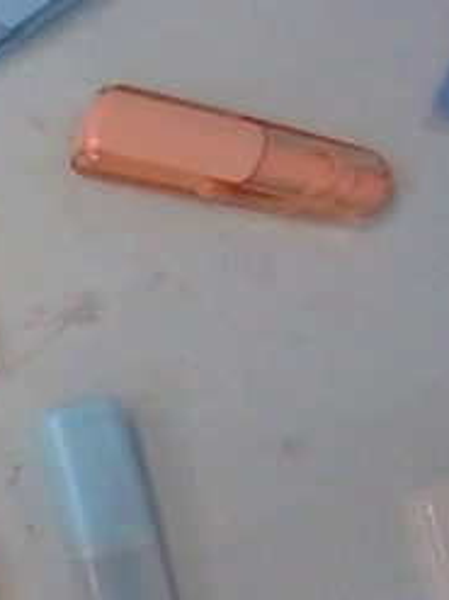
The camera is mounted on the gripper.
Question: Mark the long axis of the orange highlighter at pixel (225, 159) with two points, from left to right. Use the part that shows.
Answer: (79, 125) and (391, 195)

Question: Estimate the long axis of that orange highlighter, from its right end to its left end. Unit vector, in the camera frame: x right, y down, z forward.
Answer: [-0.88, -0.33, -0.33]

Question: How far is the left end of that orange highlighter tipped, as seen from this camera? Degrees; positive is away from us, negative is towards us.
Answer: -17

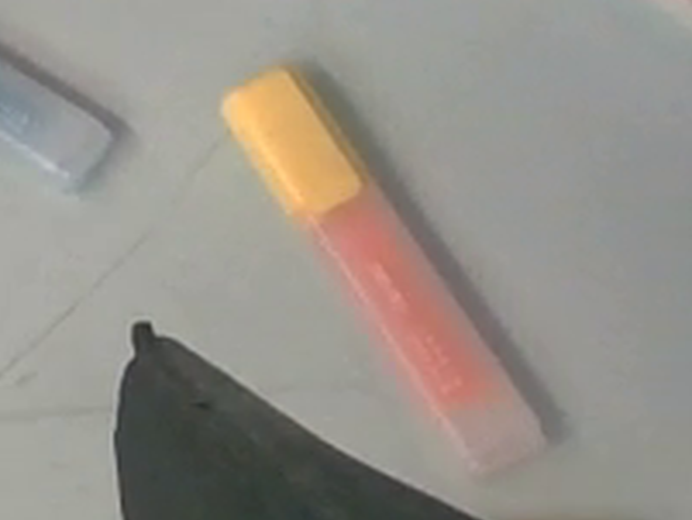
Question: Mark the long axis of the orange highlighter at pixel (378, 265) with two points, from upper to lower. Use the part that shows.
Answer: (247, 82) and (519, 461)

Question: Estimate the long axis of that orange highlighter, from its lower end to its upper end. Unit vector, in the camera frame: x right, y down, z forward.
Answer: [-0.54, -0.81, 0.20]

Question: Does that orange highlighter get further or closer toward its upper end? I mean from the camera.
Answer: further

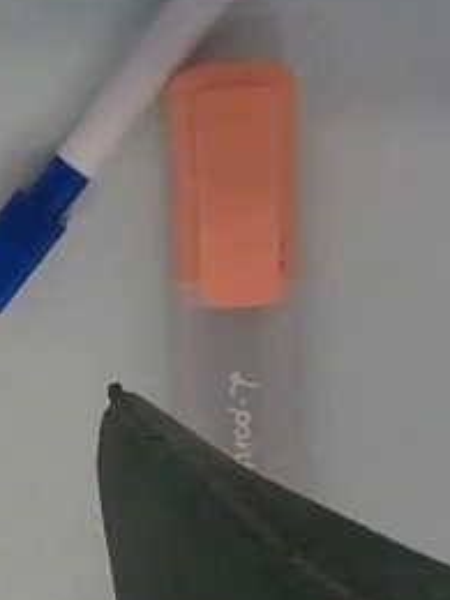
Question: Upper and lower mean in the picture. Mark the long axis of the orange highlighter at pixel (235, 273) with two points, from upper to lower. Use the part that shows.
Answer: (224, 61) and (244, 485)

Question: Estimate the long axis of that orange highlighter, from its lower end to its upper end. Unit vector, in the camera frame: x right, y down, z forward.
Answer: [-0.05, -0.95, -0.31]

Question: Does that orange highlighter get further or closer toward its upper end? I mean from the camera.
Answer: closer

